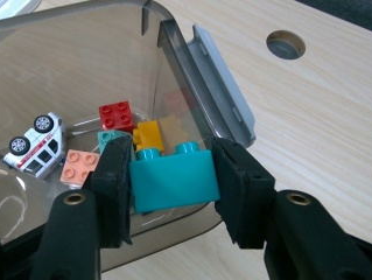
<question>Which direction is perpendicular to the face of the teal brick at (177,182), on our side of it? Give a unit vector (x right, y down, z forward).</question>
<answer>x=0.14, y=-0.16, z=-0.98</answer>
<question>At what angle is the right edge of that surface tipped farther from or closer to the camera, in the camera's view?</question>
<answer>Farther by 6°</answer>
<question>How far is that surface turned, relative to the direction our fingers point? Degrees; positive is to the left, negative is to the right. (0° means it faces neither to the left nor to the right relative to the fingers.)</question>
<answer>0</answer>
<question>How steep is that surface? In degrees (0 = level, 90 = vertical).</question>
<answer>14°</answer>
